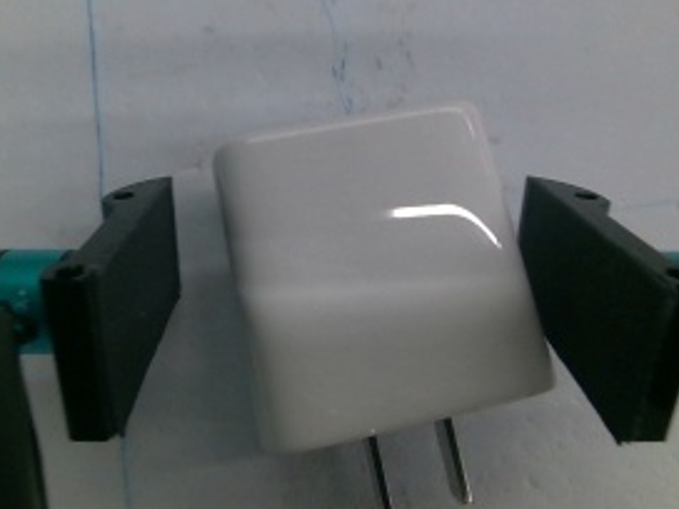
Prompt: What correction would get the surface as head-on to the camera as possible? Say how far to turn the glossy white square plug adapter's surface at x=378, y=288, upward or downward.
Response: turn it 5 degrees downward

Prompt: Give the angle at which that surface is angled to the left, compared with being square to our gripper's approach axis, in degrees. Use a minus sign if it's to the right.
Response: -4

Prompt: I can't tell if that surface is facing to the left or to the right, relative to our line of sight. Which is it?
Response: to the right

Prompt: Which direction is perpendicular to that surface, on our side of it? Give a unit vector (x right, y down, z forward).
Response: x=0.14, y=-0.15, z=-0.98

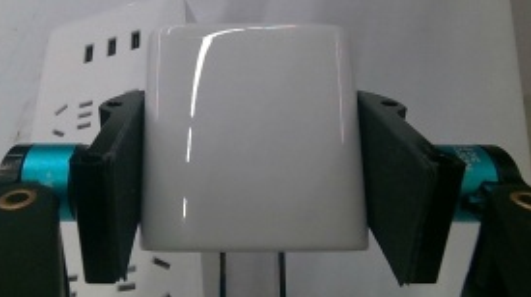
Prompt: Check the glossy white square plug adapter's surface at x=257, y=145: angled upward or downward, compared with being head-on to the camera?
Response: upward

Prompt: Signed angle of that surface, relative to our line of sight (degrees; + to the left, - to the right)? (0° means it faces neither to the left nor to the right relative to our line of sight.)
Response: -4

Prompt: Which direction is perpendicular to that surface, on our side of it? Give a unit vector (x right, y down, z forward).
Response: x=0.09, y=-0.21, z=-0.97

